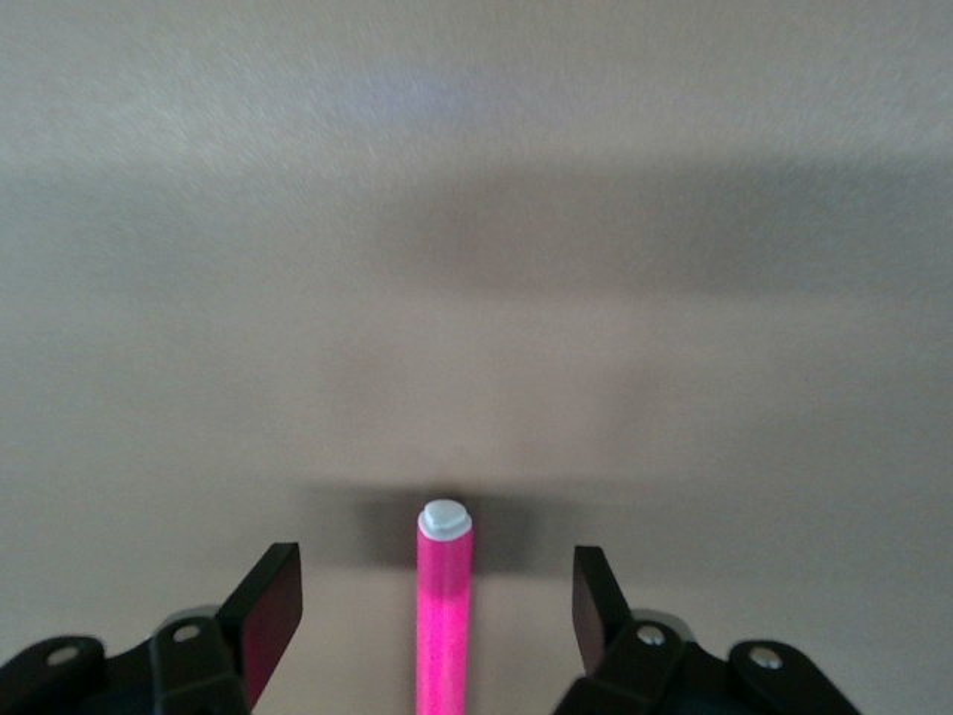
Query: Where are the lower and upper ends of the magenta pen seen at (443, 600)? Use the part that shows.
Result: (442, 714) and (443, 499)
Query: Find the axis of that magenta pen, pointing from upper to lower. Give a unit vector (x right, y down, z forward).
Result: [-0.03, 0.93, 0.37]
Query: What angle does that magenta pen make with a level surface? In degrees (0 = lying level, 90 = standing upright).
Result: 4 degrees
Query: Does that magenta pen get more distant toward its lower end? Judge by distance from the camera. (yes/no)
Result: yes
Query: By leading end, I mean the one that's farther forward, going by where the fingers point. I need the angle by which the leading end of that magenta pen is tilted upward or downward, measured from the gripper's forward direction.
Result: downward by 75 degrees
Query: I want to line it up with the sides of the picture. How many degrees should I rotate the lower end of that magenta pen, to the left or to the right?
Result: 0 degrees
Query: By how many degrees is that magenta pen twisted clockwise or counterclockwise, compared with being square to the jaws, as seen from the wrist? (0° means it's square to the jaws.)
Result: clockwise by 2 degrees
